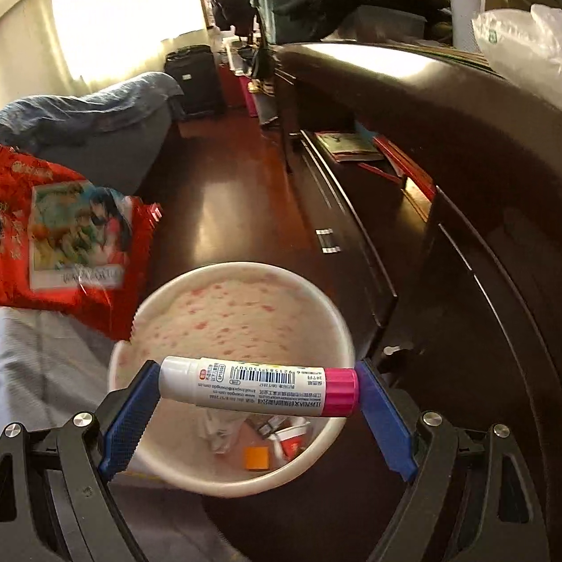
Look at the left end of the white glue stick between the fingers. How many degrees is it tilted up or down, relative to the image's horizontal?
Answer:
up by 6°
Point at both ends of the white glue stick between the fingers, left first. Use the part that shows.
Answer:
(155, 374) and (359, 396)
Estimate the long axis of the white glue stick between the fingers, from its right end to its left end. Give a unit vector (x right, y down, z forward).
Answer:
(-1.00, -0.09, -0.02)
